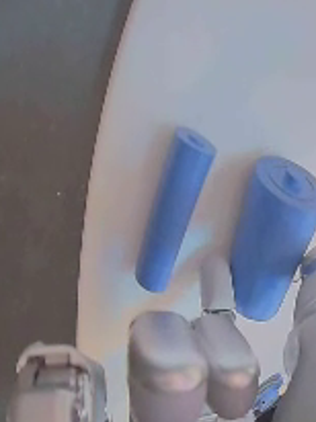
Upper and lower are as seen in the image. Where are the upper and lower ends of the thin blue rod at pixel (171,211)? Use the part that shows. (199,133) and (148,290)
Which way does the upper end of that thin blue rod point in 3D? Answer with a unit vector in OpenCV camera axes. x=0.30, y=-0.83, z=-0.47
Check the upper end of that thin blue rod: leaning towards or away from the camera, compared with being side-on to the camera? towards
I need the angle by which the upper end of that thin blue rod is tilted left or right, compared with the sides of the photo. right by 18°
